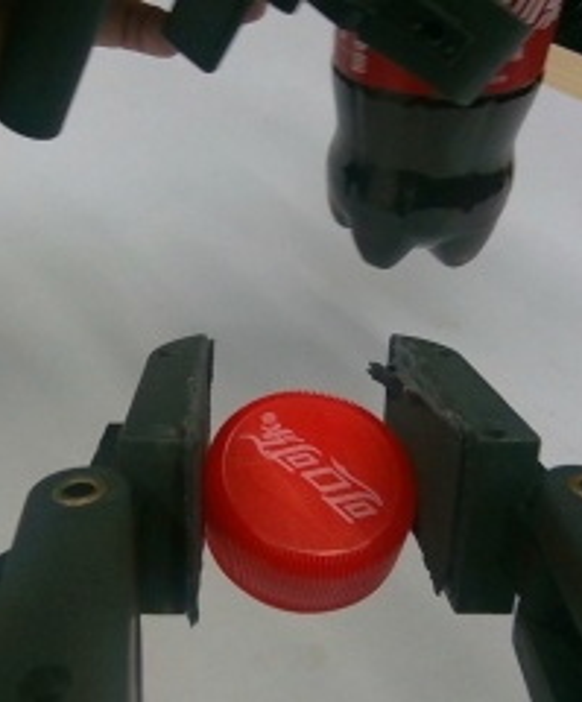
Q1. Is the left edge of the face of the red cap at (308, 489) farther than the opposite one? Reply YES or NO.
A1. NO

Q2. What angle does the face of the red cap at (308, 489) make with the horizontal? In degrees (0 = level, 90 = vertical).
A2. 7 deg.

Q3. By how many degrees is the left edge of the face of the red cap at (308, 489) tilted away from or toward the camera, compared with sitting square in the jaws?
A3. Toward by 4 deg.

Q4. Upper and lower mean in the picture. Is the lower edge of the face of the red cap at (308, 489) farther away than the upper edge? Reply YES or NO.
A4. NO

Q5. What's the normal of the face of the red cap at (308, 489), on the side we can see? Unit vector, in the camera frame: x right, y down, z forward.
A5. x=0.14, y=-0.66, z=-0.74

